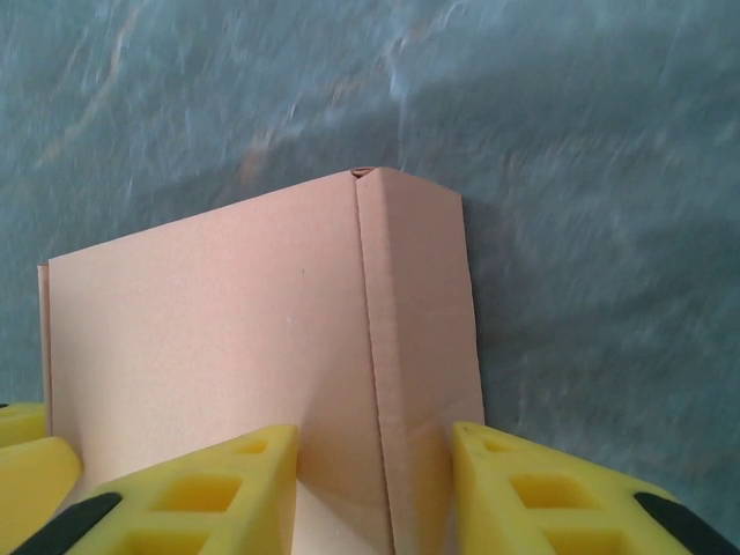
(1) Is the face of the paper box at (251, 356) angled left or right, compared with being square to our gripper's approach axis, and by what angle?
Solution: 36° left
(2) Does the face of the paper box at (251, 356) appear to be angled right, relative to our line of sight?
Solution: nope
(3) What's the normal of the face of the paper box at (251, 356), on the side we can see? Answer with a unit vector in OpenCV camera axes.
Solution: x=-0.55, y=0.00, z=-0.84
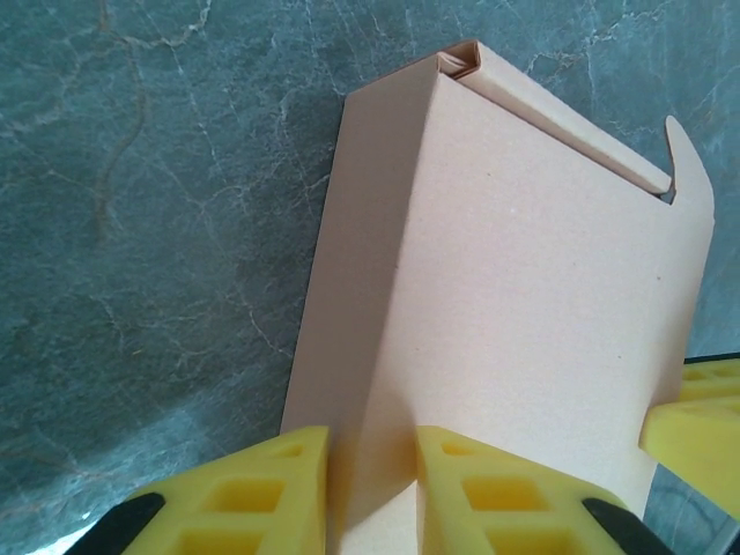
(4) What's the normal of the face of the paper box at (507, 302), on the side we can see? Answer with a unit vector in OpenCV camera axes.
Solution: x=0.55, y=0.14, z=-0.82
